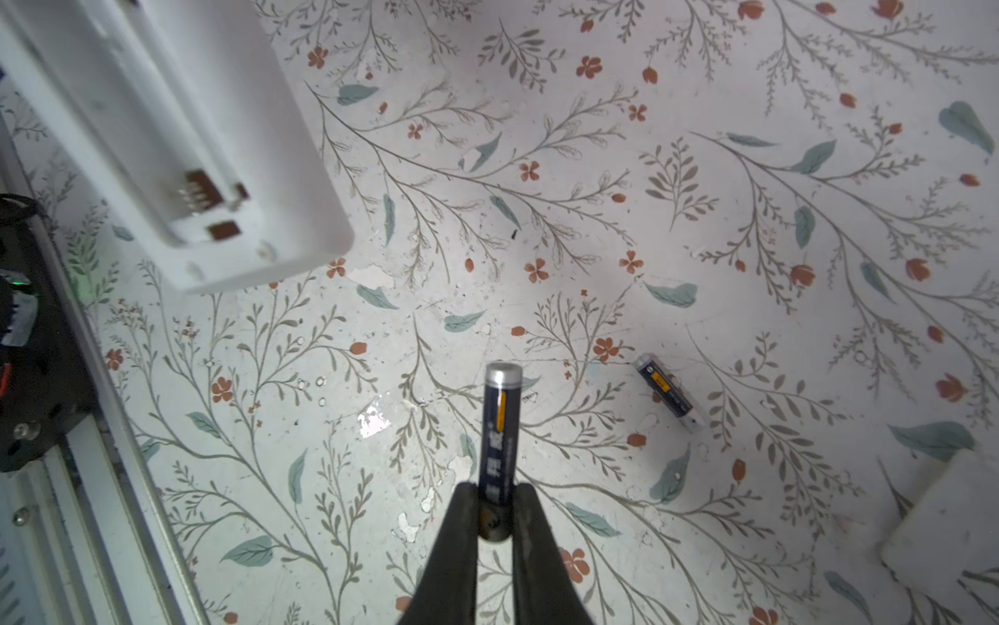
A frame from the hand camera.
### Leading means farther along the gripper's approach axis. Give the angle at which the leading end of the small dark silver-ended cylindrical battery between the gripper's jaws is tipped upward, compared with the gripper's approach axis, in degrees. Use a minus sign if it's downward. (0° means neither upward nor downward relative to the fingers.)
71

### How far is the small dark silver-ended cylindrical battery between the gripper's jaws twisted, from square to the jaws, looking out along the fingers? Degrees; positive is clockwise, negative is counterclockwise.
4

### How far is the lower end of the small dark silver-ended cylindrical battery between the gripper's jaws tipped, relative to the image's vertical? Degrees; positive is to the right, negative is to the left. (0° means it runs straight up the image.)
-4

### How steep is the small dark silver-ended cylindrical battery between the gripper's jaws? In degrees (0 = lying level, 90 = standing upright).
19 degrees

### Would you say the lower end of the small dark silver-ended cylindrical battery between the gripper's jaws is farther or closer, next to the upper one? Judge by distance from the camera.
farther

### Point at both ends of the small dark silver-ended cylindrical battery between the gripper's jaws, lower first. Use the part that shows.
(492, 541) and (504, 362)

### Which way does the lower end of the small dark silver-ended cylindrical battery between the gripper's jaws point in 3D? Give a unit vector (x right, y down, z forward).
[-0.07, 0.99, 0.15]

